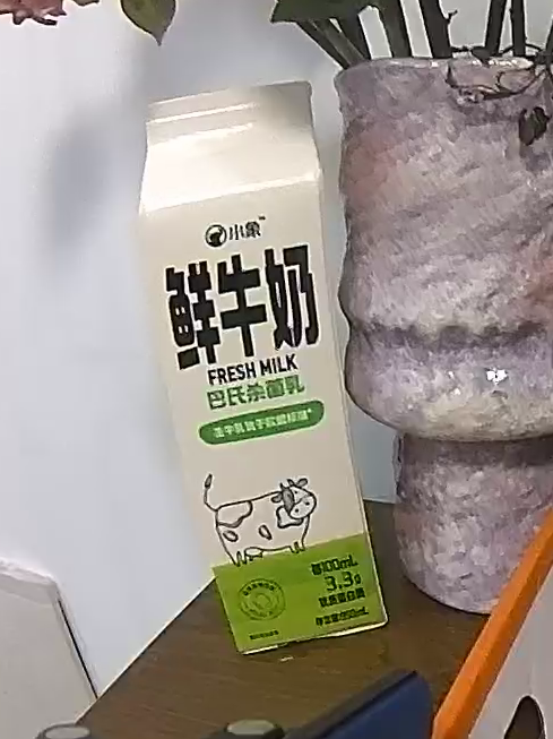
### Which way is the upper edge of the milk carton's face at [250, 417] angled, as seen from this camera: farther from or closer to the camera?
closer to the camera

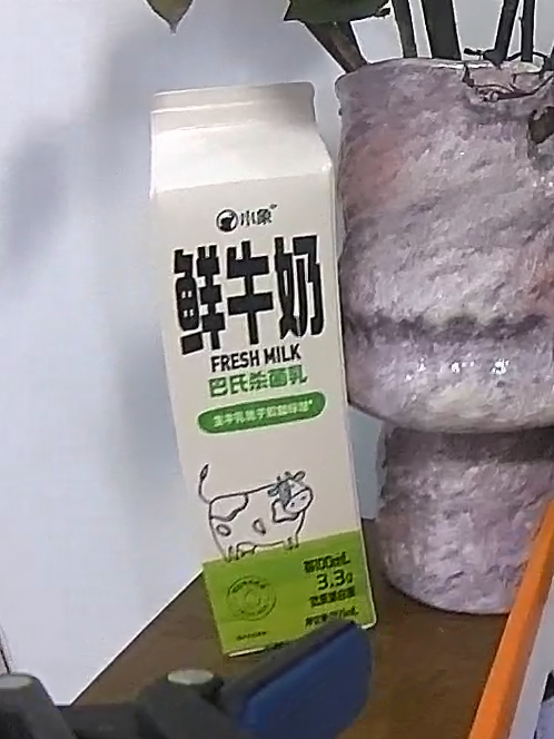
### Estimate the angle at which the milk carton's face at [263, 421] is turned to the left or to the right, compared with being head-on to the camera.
to the right by 7 degrees

